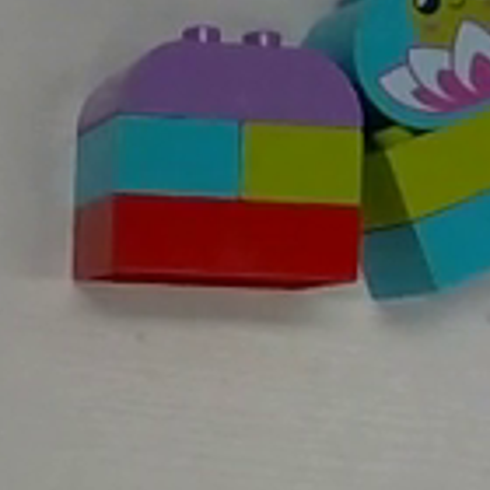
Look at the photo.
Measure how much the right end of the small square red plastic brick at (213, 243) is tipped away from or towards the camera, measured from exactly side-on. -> Away from the camera by 23°
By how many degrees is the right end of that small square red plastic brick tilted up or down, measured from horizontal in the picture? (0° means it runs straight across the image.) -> Down by 2°
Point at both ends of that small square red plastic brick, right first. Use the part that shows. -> (359, 248) and (74, 240)
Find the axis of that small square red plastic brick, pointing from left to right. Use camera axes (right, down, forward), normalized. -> [0.91, 0.04, 0.41]
